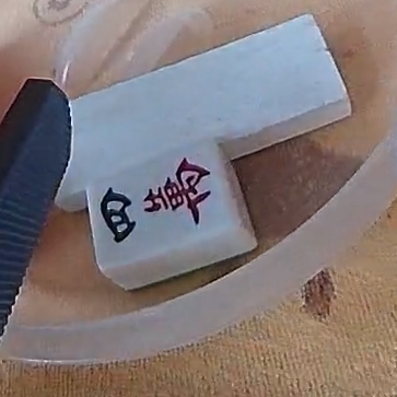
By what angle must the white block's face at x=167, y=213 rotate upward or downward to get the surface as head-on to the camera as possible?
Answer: Turn it 27 degrees downward
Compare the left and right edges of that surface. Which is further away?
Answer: The left edge
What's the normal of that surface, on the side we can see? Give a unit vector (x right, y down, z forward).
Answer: (-0.35, -0.44, -0.83)
